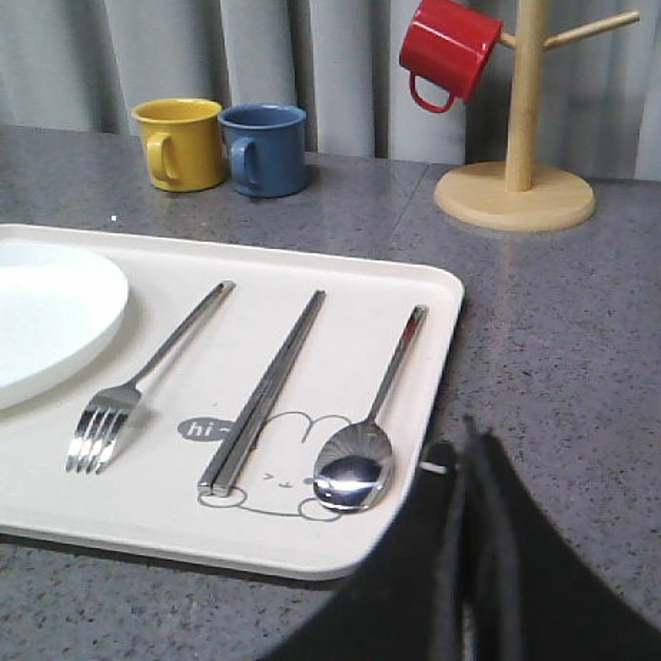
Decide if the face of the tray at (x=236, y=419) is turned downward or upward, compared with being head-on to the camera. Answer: Up
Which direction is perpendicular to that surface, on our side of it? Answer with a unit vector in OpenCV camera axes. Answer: (-0.06, -0.84, -0.54)
